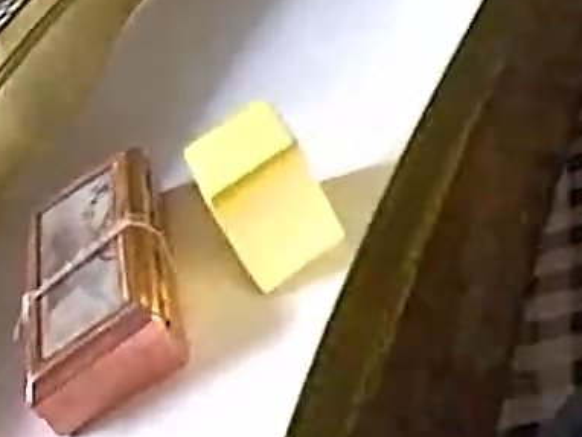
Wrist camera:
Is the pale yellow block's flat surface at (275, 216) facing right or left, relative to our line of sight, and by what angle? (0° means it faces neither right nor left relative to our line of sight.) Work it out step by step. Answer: Normal (right, down, forward): (0.20, 0.45, -0.87)
Result: 12 degrees right
